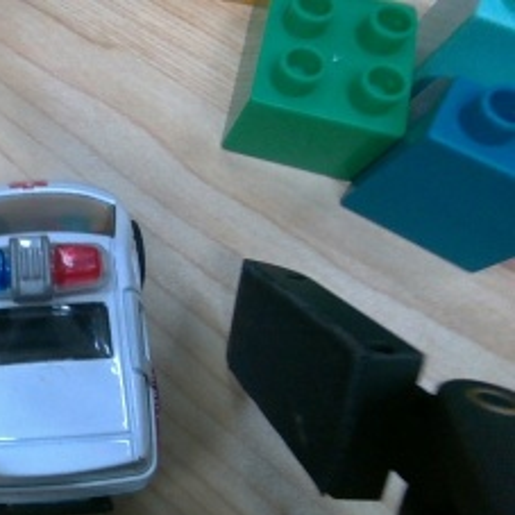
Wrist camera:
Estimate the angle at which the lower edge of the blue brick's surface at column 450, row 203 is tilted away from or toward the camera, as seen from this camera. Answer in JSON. {"direction": "away", "degrees": 49}
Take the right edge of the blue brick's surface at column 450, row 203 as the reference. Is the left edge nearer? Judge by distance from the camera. no
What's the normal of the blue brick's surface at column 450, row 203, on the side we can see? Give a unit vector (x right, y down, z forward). x=-0.40, y=0.78, z=-0.48
